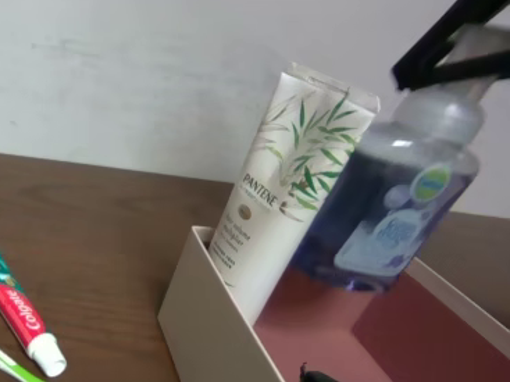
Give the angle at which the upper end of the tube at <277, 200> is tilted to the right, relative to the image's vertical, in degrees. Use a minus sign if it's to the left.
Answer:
25
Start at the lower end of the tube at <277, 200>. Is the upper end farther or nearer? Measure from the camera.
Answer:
Nearer.
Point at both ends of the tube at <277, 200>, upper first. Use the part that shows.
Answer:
<336, 74> and <224, 312>
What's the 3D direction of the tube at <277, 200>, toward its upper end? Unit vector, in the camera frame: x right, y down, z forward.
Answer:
(0.36, -0.90, -0.23)
